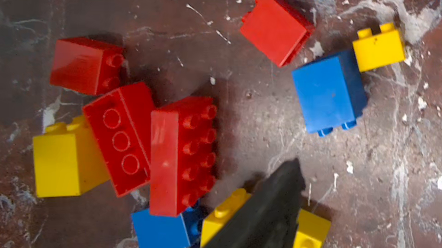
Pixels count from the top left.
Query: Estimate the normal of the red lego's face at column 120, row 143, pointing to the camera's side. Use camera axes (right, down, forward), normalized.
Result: [-0.47, 0.26, -0.84]
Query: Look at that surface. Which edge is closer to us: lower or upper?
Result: Upper.
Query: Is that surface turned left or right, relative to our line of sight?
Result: Left.
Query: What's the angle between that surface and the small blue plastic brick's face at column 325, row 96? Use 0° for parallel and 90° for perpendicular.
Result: 9 degrees.
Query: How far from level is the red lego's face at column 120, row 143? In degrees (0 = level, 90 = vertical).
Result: 8 degrees.
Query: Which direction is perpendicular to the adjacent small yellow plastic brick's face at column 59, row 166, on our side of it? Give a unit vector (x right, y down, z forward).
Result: [-0.56, 0.31, -0.77]
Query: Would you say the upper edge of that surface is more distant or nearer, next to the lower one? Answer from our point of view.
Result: Nearer.
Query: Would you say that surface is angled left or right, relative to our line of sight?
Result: Left.
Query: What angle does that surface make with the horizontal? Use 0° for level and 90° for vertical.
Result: 1 degree.
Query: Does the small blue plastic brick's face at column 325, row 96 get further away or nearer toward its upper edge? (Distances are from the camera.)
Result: Nearer.
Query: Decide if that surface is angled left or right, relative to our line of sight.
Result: Left.
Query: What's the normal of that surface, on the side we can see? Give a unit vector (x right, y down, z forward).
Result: [-0.58, 0.30, -0.76]
